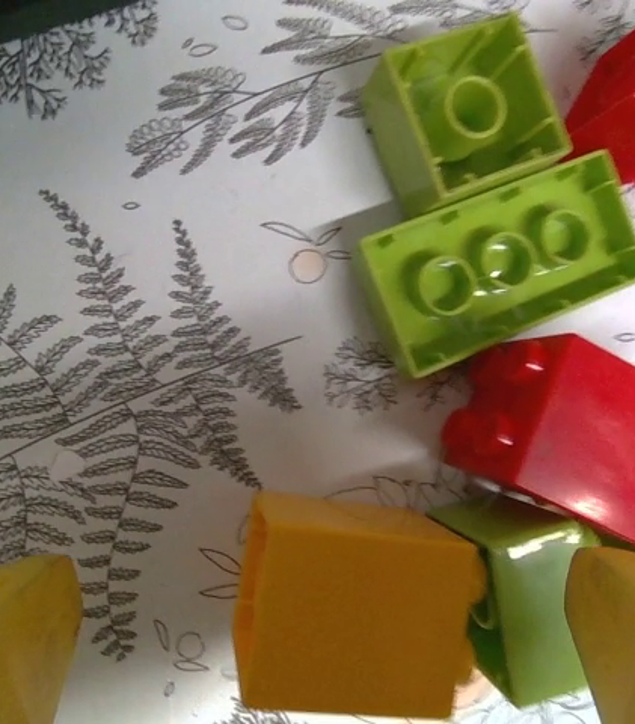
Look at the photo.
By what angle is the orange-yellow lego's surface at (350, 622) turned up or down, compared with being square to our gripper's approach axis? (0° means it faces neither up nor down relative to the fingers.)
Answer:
28 degrees up
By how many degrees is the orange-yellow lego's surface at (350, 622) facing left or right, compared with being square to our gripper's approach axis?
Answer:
13 degrees right
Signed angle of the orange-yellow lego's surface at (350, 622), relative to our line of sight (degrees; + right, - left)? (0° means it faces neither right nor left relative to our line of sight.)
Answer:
15
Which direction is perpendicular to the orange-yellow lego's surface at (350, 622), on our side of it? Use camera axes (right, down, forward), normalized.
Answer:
(0.20, -0.04, -0.98)
